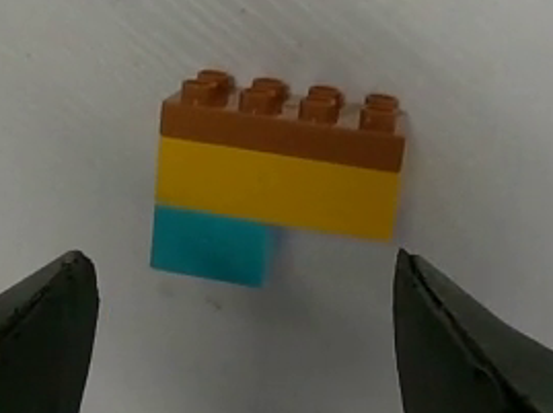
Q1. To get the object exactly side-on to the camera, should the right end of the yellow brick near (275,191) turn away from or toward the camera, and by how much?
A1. turn it away from the camera by 6°

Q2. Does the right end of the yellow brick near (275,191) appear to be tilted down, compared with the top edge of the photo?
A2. yes

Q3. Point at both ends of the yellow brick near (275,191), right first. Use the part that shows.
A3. (395,210) and (155,171)

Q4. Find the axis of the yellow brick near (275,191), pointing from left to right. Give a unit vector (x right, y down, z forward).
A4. x=0.98, y=0.16, z=-0.11

